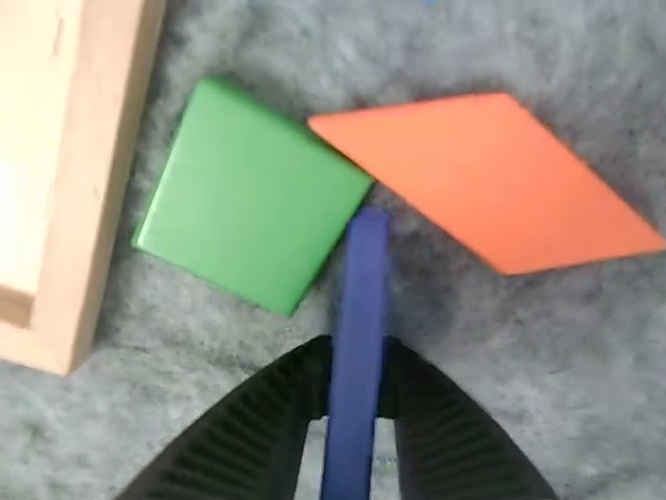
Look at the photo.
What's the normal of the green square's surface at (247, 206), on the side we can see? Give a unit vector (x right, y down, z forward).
x=-0.04, y=0.33, z=-0.94
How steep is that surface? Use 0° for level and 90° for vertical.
3 degrees
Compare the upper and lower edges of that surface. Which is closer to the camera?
the upper edge
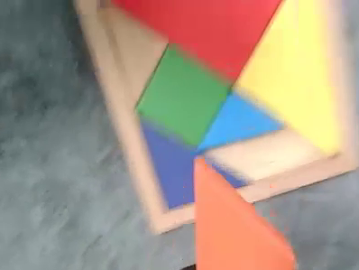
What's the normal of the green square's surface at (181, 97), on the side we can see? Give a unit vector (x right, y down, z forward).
x=0.03, y=0.07, z=-1.00
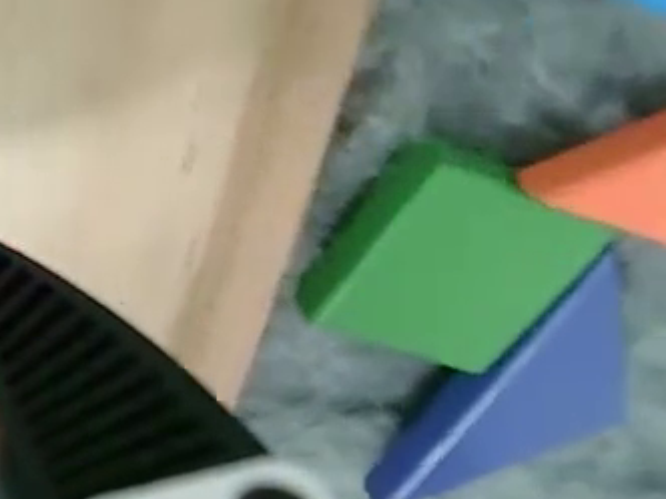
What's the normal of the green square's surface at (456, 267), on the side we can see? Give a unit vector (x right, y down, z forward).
x=0.27, y=0.65, z=-0.71
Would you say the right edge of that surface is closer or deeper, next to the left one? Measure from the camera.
deeper
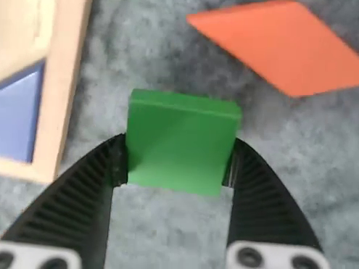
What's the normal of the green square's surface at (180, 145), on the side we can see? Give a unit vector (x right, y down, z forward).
x=-0.09, y=0.55, z=-0.83
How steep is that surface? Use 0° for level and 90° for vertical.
7 degrees
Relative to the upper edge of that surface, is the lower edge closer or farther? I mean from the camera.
farther
